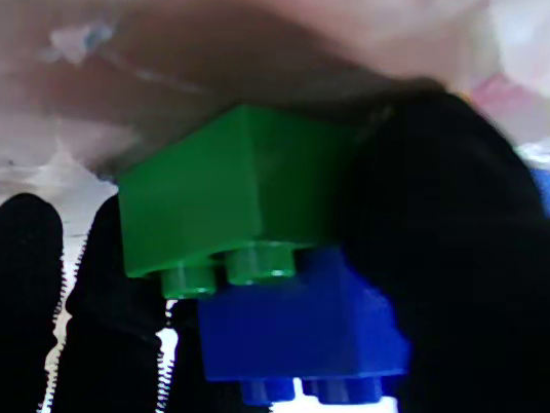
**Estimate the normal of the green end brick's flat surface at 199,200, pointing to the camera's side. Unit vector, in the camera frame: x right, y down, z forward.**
[-0.61, -0.11, -0.78]

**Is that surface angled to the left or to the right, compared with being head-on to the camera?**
left

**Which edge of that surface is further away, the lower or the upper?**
upper

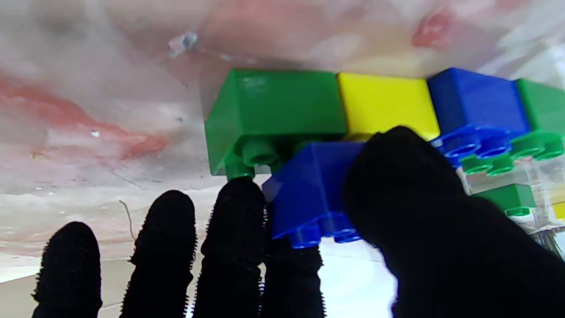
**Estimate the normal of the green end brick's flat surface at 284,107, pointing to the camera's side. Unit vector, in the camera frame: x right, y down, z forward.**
[0.41, -0.32, -0.85]

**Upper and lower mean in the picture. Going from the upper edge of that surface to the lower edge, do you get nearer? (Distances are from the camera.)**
yes

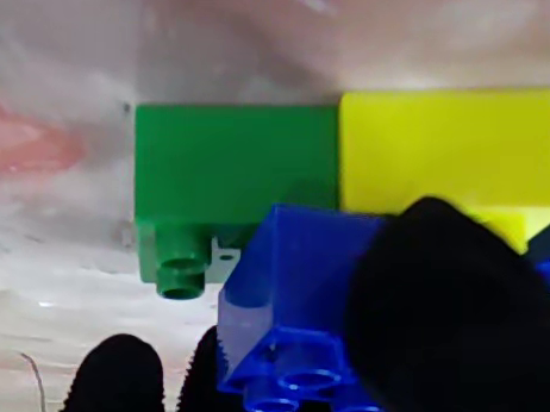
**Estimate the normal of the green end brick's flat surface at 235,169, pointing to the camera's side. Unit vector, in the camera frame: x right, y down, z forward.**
[0.14, -0.20, -0.97]

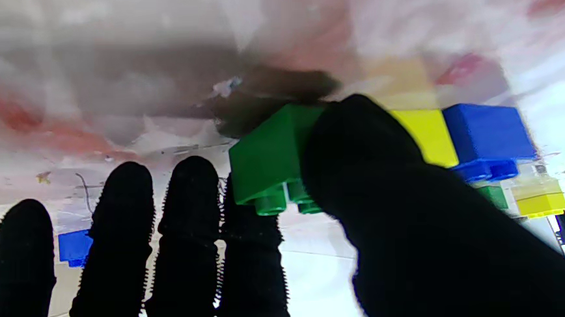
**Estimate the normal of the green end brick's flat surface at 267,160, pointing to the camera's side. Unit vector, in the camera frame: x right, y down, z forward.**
[-0.69, 0.03, -0.72]

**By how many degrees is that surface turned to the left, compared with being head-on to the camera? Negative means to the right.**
46

